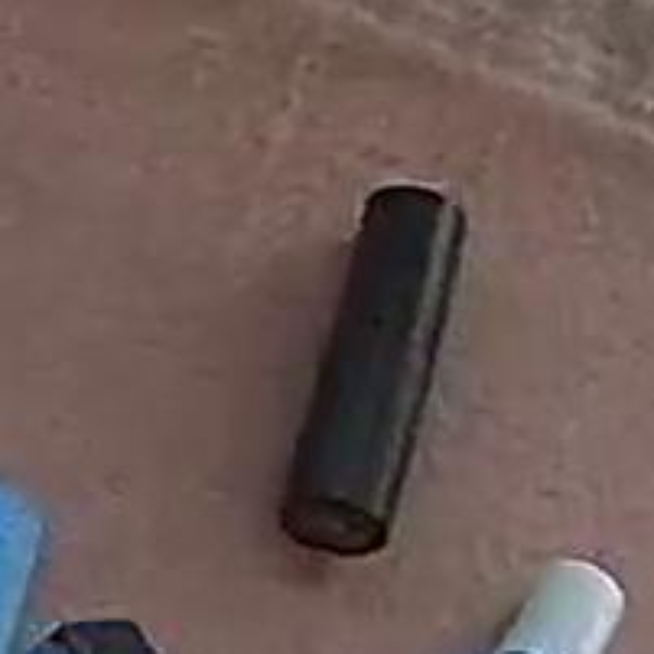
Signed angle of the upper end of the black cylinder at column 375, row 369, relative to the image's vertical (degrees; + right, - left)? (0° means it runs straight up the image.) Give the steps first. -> Ends: upper column 419, row 185; lower column 324, row 551
Result: 15
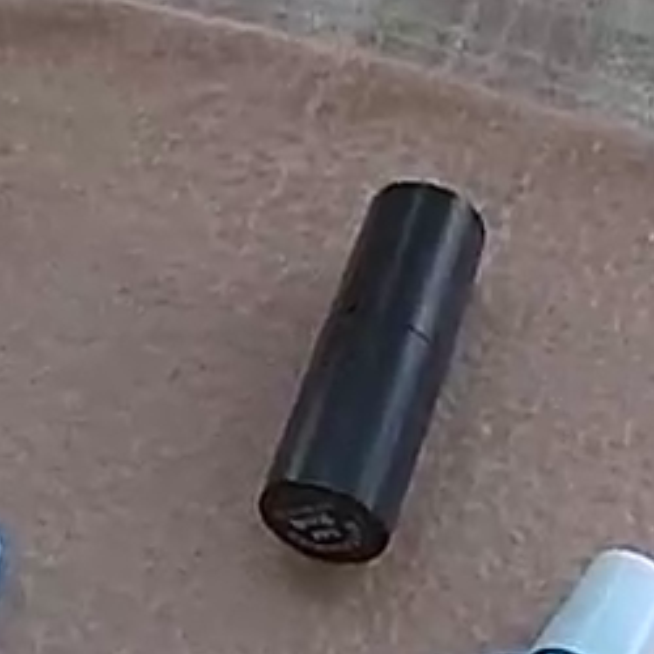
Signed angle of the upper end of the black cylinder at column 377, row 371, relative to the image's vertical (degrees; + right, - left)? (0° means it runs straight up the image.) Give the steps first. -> Ends: upper column 442, row 186; lower column 309, row 556
Result: 20
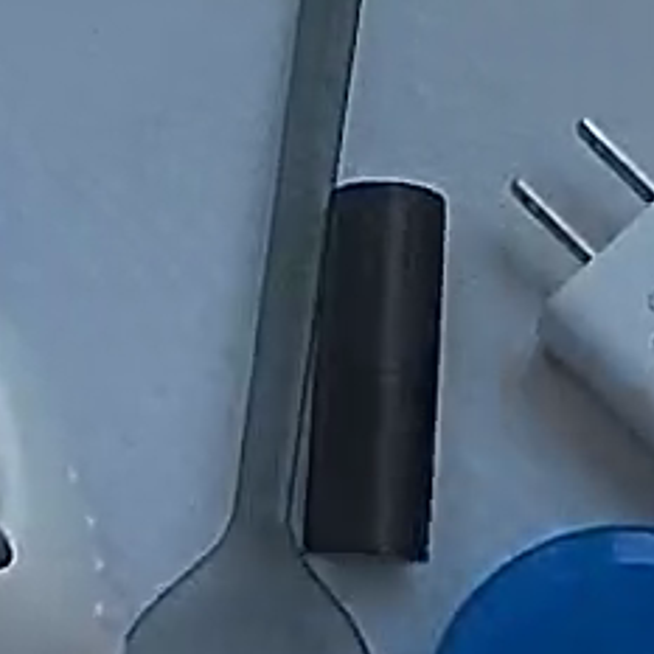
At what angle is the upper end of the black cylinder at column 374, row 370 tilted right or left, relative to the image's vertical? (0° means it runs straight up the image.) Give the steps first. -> Ends: upper column 388, row 181; lower column 359, row 557
Result: right by 4 degrees
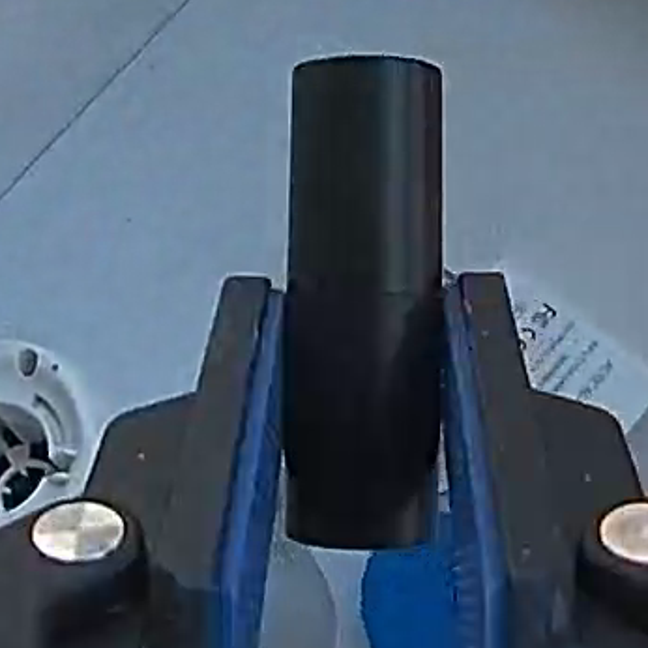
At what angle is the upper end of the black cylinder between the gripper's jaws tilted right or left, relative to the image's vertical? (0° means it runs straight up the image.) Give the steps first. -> Ends: upper column 376, row 54; lower column 351, row 551
Result: right by 3 degrees
